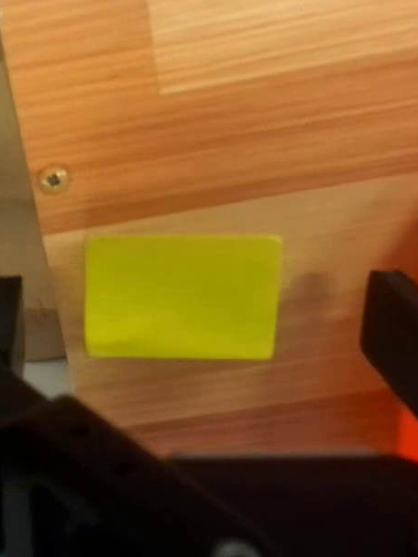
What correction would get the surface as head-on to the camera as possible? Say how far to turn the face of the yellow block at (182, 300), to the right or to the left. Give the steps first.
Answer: Normal (right, down, forward): (0.14, 0.34, -0.93)
Result: turn it 7° left
